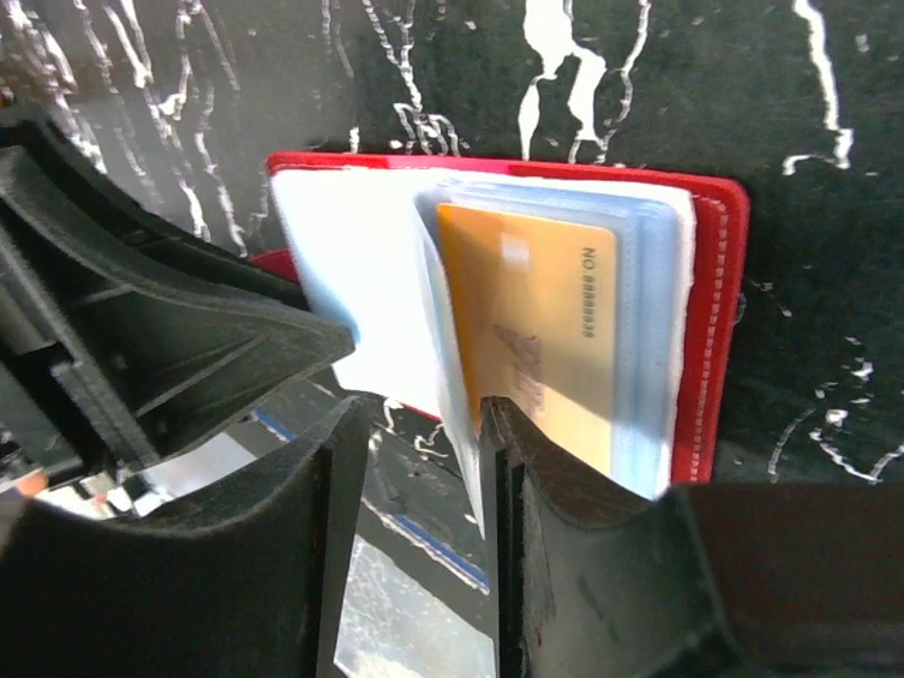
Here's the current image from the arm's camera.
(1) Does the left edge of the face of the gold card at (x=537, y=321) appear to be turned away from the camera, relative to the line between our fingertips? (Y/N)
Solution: Y
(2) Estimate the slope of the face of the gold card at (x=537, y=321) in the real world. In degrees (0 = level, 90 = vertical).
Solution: 1°.
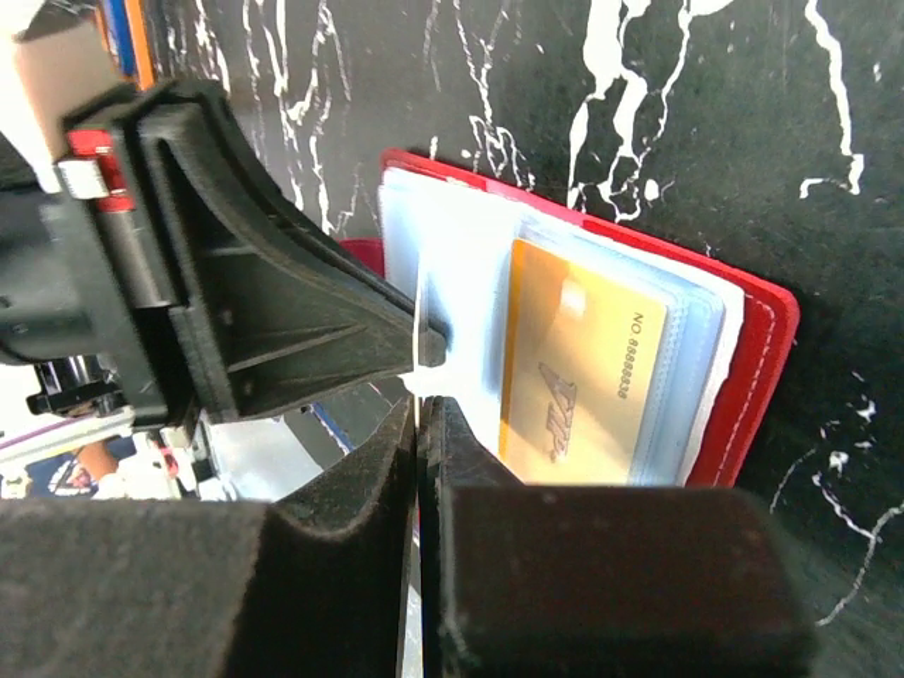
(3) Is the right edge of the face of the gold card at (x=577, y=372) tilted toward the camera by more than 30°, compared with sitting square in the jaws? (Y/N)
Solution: Y
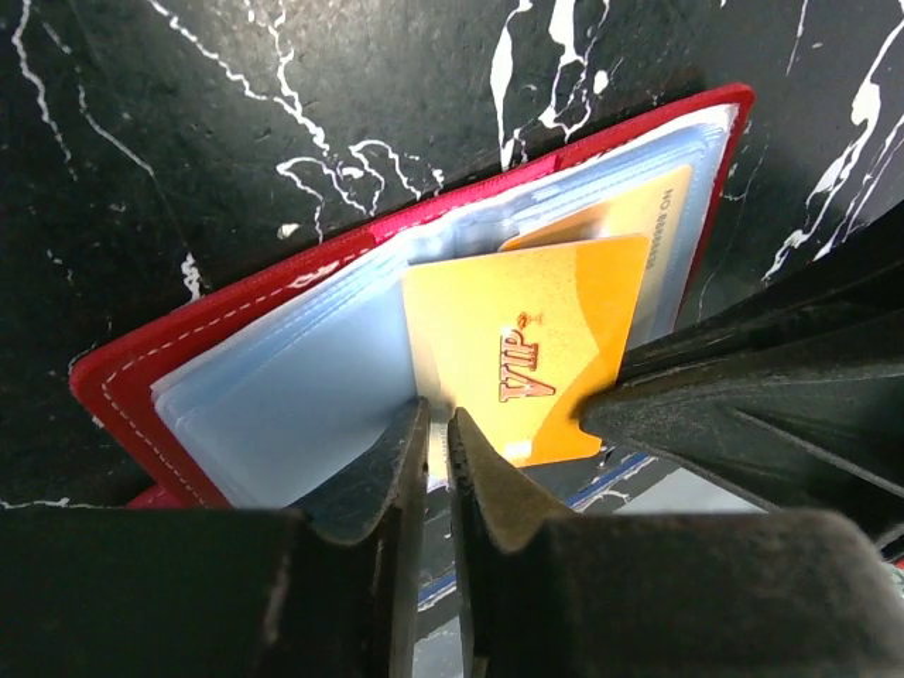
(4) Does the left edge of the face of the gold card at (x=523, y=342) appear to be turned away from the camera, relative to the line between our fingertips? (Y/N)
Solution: N
